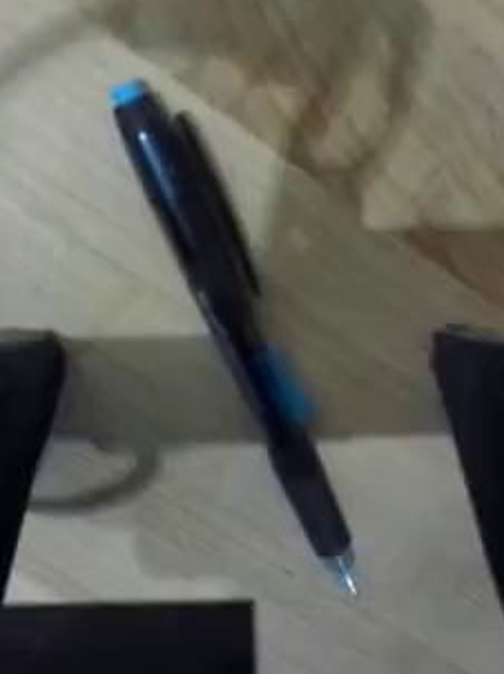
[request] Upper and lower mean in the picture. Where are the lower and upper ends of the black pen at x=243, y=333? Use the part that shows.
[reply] x=352, y=593 and x=137, y=78
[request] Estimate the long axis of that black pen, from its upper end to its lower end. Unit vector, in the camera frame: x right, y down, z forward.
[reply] x=0.36, y=0.87, z=0.34
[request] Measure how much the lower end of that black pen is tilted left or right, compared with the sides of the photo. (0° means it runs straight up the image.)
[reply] Right by 23 deg.
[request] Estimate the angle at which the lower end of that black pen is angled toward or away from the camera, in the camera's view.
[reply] Away by 22 deg.
